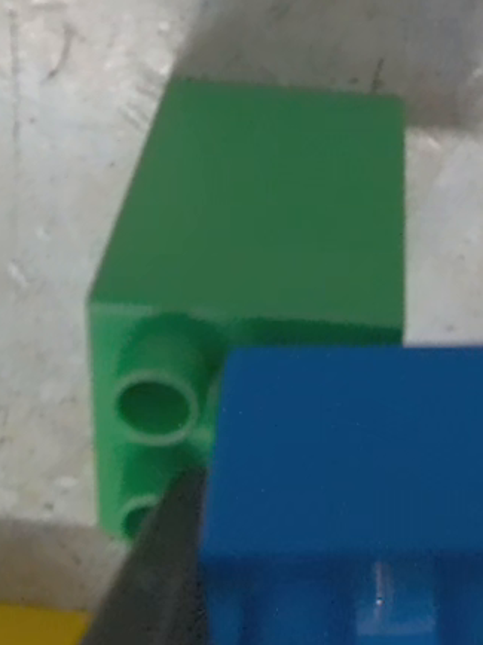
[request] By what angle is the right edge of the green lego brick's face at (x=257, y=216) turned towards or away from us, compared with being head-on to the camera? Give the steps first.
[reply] Normal (right, down, forward): [0.01, -0.67, -0.74]
Result: Away by 2°
